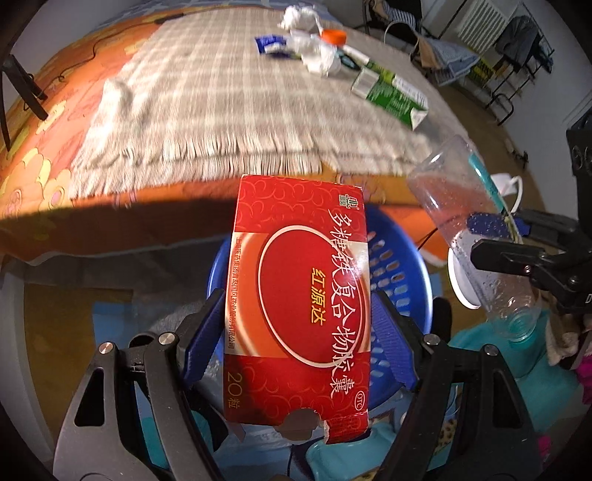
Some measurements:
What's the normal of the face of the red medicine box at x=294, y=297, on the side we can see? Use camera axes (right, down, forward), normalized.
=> x=0.17, y=-0.34, z=-0.93
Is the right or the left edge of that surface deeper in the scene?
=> right
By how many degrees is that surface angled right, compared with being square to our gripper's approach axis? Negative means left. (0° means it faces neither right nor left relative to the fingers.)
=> 11
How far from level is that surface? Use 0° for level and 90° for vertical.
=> 6 degrees
